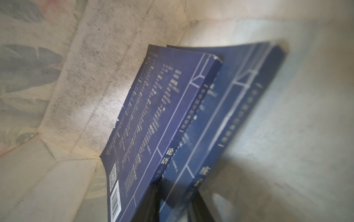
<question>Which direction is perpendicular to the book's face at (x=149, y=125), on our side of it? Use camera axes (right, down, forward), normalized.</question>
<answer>x=-0.69, y=-0.27, z=-0.67</answer>
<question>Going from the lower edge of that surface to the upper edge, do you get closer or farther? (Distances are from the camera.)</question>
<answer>Farther.</answer>
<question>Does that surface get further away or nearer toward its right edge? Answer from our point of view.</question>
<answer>Nearer.</answer>
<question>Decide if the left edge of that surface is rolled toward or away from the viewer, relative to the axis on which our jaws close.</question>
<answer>Away from the viewer.</answer>
